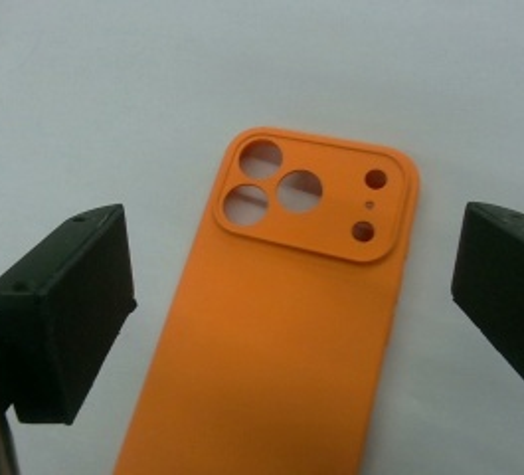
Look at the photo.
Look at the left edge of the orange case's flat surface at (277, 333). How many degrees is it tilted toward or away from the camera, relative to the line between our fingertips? Away from the camera by 10 deg
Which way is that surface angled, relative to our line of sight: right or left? Left
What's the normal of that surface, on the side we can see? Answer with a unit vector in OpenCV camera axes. x=-0.17, y=-0.30, z=-0.94
